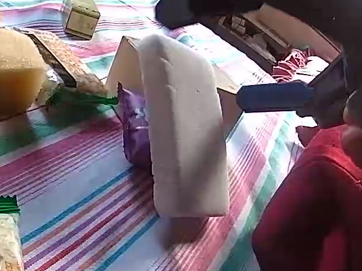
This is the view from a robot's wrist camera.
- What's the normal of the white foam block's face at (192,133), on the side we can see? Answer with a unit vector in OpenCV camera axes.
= (0.77, -0.22, -0.60)
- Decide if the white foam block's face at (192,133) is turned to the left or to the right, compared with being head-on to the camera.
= right
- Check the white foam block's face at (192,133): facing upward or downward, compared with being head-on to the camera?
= up
